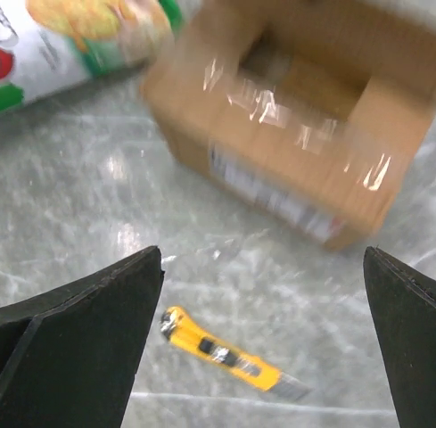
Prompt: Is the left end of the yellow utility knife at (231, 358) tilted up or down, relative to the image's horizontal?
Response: up

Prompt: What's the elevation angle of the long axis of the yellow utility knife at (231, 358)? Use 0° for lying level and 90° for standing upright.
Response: 3 degrees

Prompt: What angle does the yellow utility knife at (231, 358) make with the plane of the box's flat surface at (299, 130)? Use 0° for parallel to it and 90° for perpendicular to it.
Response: 0 degrees

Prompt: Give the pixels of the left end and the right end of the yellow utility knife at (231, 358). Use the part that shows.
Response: (159, 320) and (306, 397)

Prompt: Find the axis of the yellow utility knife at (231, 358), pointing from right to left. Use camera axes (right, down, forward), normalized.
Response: [-0.87, -0.46, 0.15]

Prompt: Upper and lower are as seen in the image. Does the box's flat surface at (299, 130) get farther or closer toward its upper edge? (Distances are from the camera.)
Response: farther

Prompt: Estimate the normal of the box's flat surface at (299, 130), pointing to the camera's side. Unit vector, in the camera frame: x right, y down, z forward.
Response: [-0.06, -0.21, -0.97]

